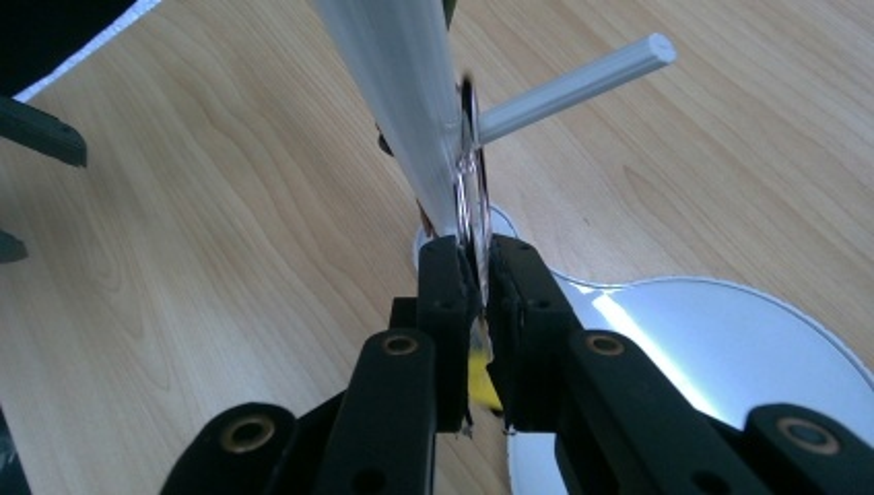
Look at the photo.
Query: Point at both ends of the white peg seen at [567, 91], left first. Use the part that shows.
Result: [477, 131] and [673, 43]
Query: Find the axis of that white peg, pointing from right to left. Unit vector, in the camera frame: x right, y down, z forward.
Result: (-0.74, 0.20, 0.64)
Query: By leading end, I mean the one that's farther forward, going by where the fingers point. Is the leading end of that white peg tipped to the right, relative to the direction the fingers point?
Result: No.
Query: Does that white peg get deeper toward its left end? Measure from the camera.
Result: Yes.
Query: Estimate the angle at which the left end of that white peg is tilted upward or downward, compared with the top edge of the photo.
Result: 24 deg down.
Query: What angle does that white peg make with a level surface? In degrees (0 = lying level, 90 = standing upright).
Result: 32 deg.
